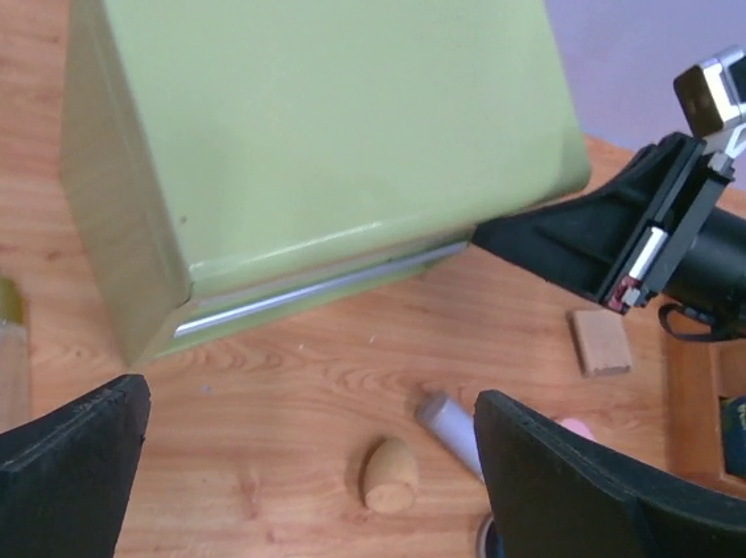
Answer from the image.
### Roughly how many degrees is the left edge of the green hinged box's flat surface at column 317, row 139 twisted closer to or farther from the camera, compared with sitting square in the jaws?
29° closer.

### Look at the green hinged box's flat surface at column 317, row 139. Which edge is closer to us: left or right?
Left.

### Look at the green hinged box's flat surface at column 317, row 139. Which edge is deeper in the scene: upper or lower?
Upper.

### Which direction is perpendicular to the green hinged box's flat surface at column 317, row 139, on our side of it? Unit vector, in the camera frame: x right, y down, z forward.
x=0.56, y=-0.17, z=-0.81

